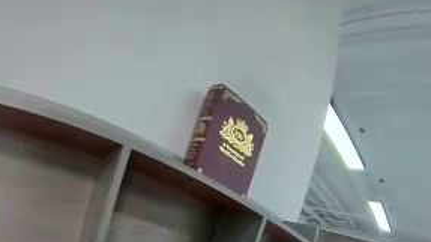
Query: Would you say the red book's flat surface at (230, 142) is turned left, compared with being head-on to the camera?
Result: no
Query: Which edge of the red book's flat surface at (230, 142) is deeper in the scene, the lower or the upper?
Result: upper
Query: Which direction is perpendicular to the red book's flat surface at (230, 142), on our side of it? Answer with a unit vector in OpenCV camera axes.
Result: [0.64, -0.23, -0.74]
